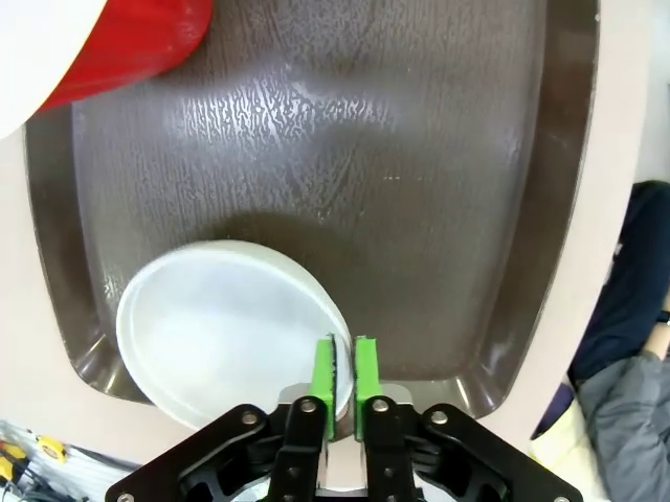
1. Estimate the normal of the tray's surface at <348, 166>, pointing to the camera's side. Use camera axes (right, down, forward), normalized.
(0.01, 0.40, -0.92)
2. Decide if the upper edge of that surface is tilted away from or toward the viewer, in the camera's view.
toward the viewer
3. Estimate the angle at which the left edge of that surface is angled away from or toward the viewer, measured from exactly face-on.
toward the viewer by 3 degrees
